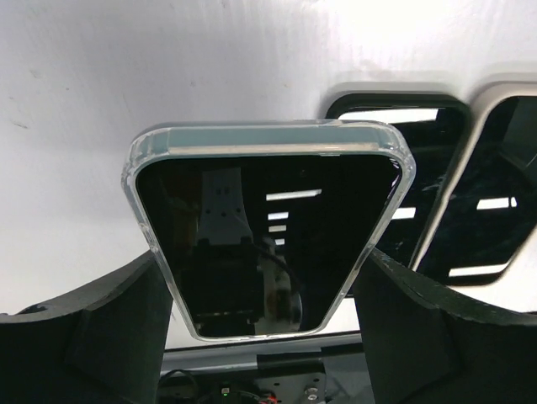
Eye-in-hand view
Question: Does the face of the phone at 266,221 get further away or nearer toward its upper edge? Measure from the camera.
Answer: Nearer

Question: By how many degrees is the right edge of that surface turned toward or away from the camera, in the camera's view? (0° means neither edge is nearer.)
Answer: Away from the camera by 7 degrees

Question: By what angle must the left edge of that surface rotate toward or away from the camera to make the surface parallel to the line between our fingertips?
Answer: Turn it away from the camera by 5 degrees

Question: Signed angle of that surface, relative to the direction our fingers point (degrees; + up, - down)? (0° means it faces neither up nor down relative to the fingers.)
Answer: 2

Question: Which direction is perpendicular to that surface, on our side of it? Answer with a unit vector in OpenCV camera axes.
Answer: x=0.08, y=0.74, z=-0.67

